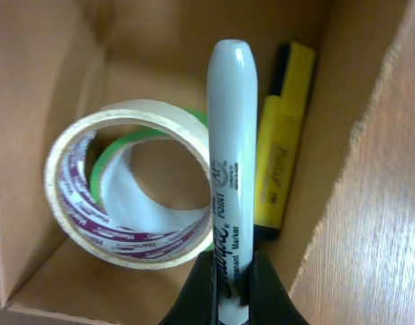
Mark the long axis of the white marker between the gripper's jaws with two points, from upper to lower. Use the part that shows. column 234, row 40 and column 232, row 324
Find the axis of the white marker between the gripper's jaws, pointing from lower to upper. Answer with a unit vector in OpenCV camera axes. x=-0.02, y=-0.95, z=-0.31
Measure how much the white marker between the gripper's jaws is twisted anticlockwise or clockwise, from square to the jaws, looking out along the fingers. 0 degrees.
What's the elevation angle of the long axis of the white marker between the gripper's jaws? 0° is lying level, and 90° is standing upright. 5 degrees.
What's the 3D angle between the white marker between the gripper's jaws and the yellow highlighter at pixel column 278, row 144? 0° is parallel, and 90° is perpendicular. 19 degrees.
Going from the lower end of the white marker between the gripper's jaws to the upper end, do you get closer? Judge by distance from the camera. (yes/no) Yes.
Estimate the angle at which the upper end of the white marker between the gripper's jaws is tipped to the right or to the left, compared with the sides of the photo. 0 degrees.
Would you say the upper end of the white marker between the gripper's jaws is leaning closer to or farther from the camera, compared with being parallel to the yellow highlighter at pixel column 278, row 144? Closer.
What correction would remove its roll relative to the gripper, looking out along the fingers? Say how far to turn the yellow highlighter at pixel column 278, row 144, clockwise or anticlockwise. Turn it 10 degrees anticlockwise.
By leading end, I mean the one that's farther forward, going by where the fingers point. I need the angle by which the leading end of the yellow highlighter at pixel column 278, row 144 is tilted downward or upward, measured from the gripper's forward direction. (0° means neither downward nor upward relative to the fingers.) 65 degrees up.
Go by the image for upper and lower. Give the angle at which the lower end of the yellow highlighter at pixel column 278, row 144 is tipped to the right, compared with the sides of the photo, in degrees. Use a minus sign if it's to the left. -10
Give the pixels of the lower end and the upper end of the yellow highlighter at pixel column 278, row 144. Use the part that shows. column 261, row 240 and column 296, row 43
